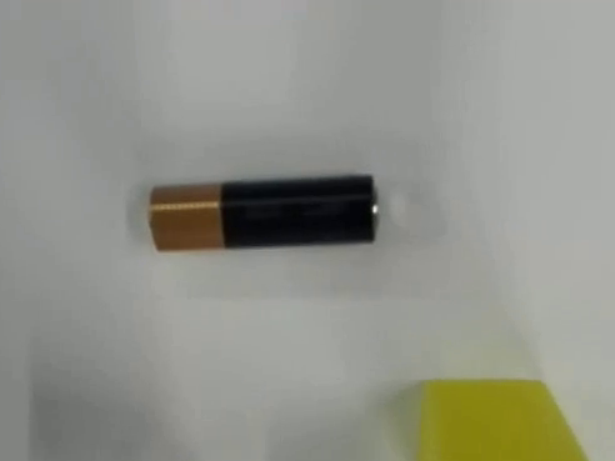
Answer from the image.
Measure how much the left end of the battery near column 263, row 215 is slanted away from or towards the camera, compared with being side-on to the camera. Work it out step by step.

Ends: left column 148, row 219; right column 378, row 211
Axis, right to left (right, down, forward): x=-1.00, y=0.03, z=0.05
Result: 6° away

